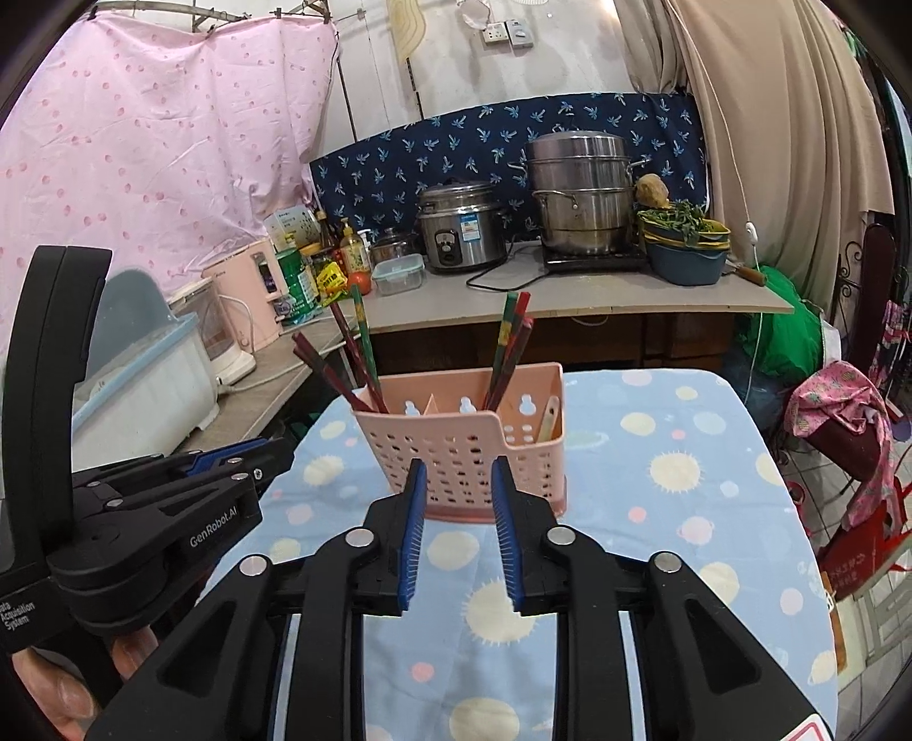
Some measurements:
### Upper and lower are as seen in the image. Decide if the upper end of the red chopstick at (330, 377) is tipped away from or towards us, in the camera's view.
Towards.

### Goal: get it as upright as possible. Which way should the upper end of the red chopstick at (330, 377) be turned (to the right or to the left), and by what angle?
Turn it right by 17 degrees.

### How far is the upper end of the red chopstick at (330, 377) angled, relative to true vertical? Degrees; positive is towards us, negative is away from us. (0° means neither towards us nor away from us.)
16

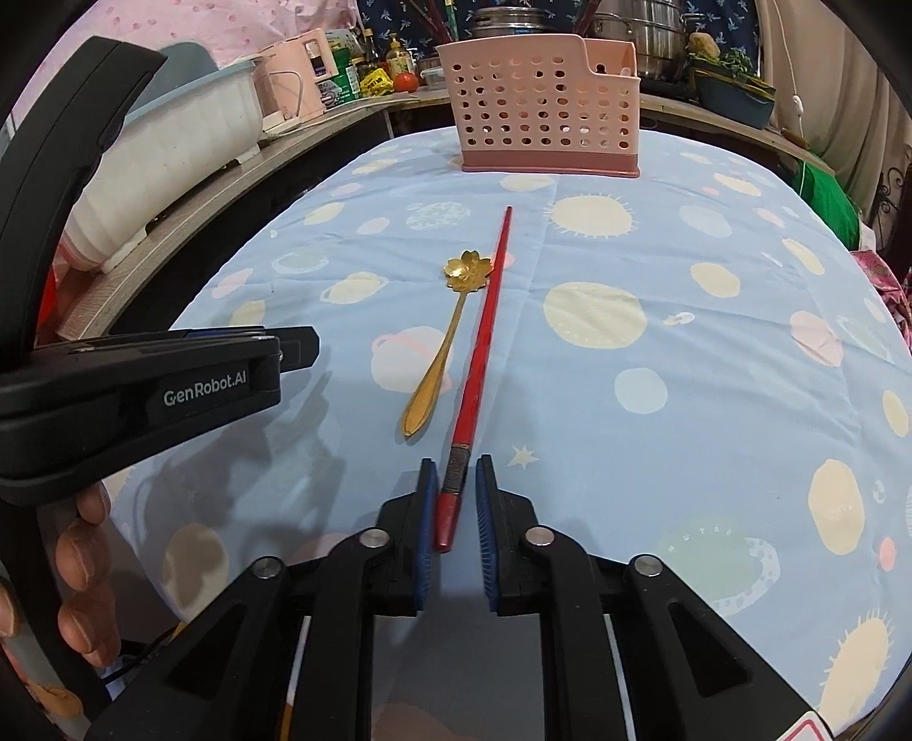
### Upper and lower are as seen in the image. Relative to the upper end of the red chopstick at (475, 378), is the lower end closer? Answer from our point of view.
Yep.

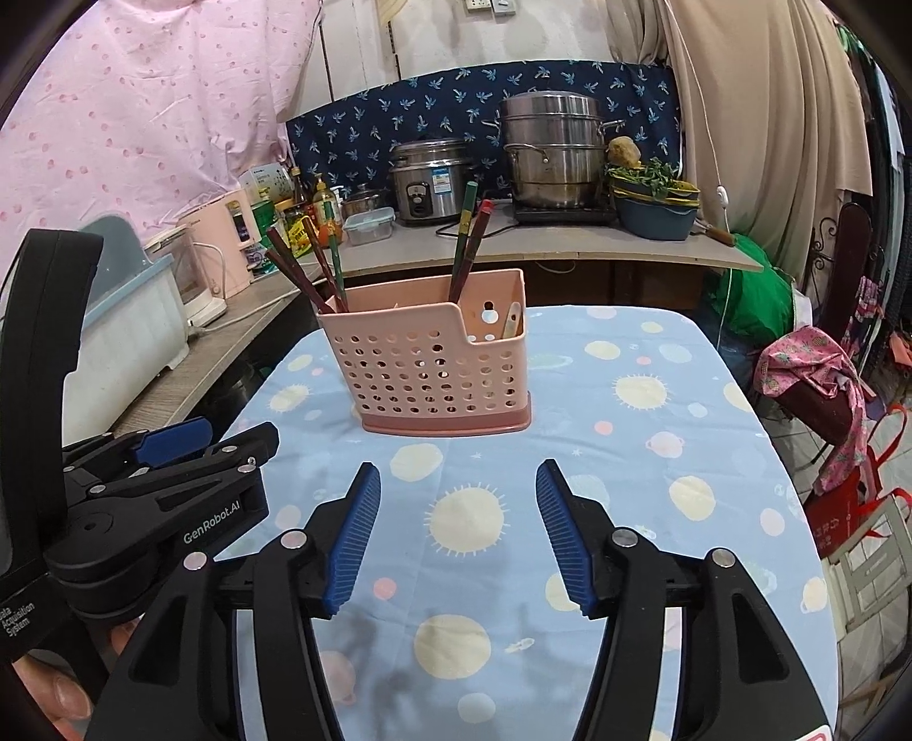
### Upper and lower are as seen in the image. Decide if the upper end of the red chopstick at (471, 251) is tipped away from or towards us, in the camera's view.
Towards.

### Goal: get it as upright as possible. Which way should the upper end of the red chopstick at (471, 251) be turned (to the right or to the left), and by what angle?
Turn it left by 26 degrees.

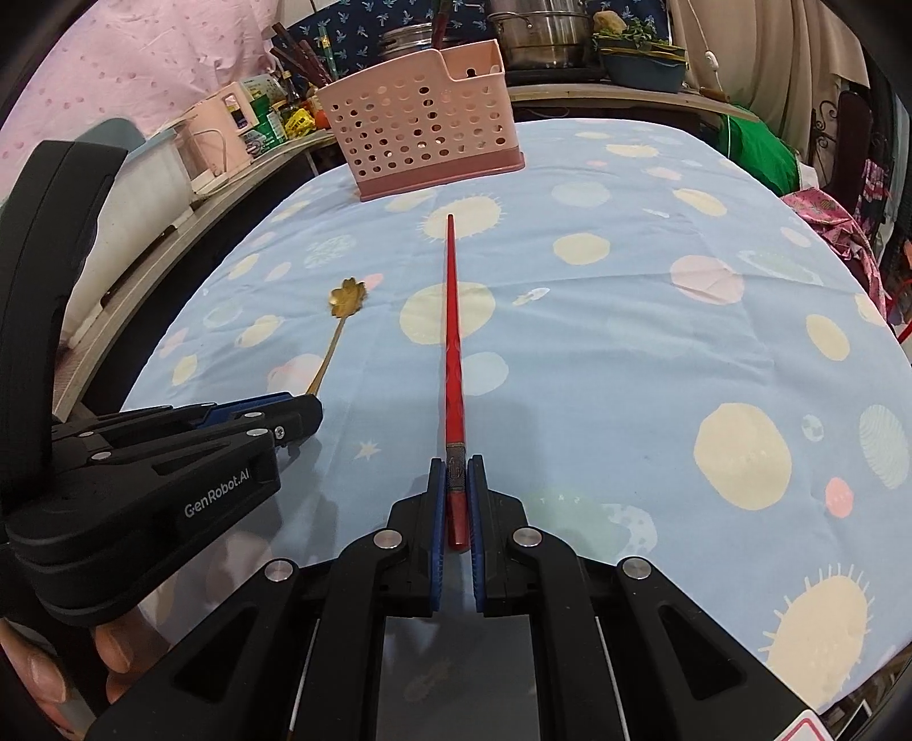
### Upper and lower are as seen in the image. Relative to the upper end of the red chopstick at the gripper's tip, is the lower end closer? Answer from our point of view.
Yep.

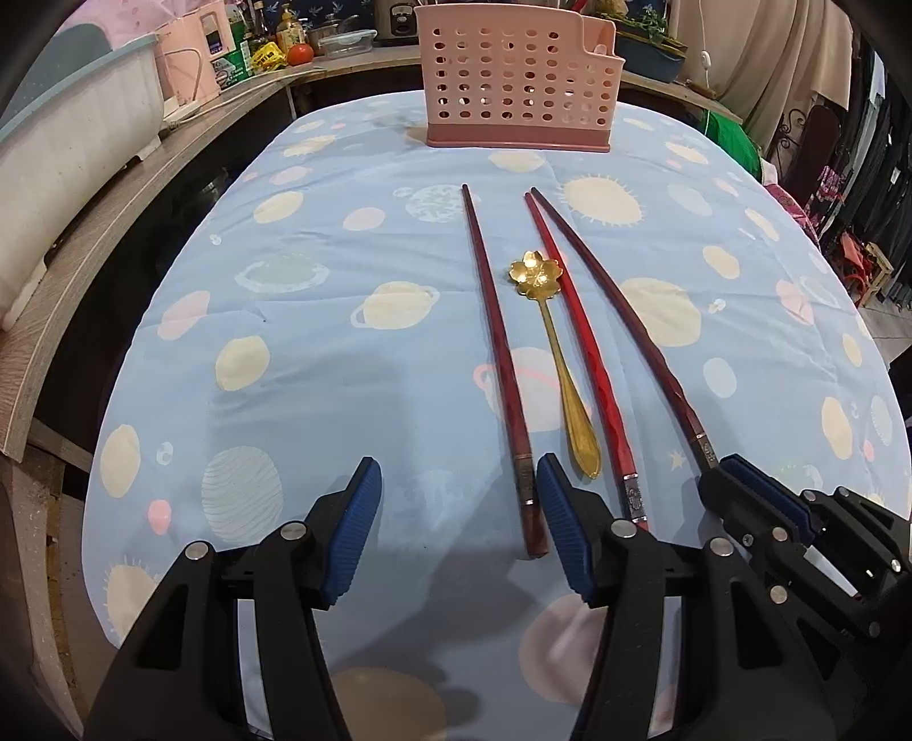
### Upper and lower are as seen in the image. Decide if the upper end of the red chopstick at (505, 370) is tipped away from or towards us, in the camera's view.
Away.

